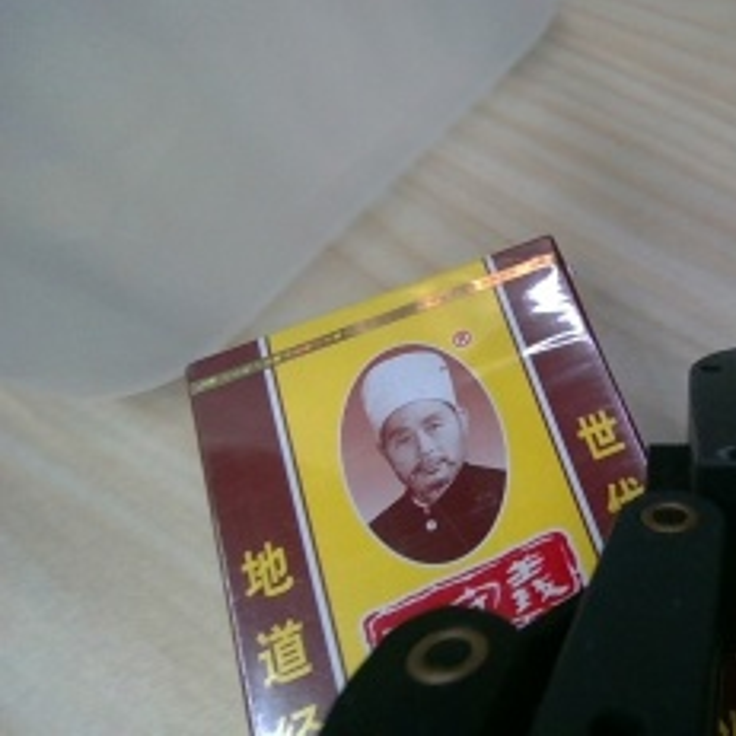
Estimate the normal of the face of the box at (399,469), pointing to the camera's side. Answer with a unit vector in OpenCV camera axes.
[-0.38, -0.32, -0.87]
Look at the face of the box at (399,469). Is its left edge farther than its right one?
yes
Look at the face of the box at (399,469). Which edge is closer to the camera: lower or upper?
lower
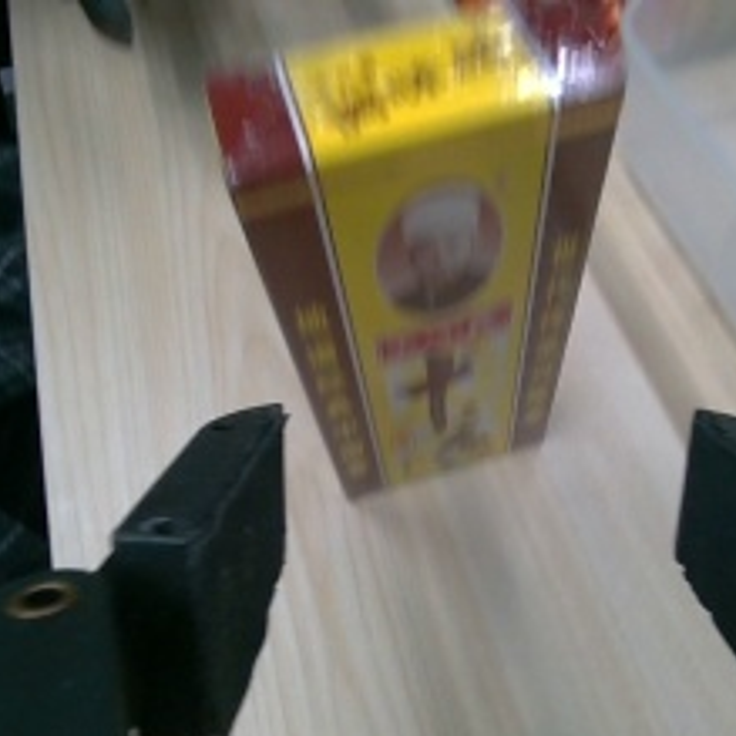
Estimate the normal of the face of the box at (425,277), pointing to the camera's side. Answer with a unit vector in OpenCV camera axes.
[0.26, 0.80, -0.55]
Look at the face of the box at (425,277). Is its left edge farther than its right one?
no
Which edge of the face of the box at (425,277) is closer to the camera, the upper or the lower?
upper
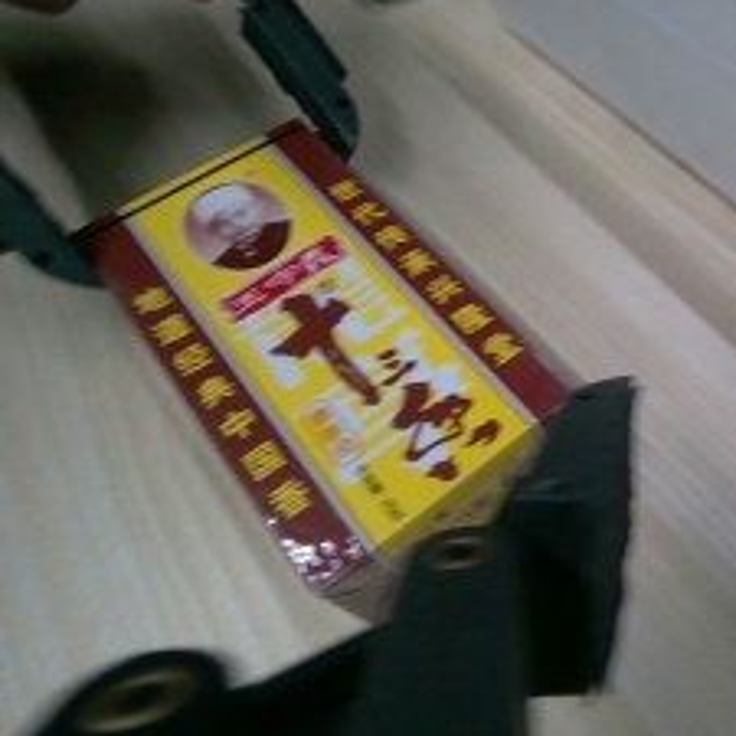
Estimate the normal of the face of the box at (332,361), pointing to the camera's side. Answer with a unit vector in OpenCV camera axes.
[-0.37, -0.54, -0.76]
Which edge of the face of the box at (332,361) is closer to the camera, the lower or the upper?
lower
